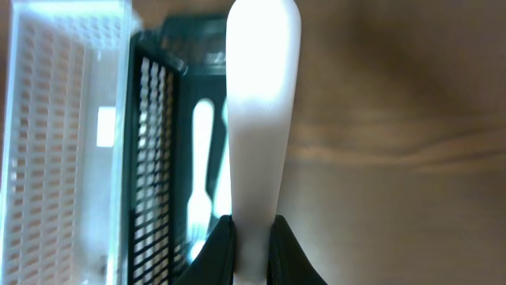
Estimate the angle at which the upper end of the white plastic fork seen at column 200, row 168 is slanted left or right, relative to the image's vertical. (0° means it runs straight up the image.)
3 degrees right.

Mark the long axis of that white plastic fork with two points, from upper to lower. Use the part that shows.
column 204, row 99 and column 197, row 242

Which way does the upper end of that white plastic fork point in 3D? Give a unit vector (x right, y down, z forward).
(0.05, -1.00, 0.00)

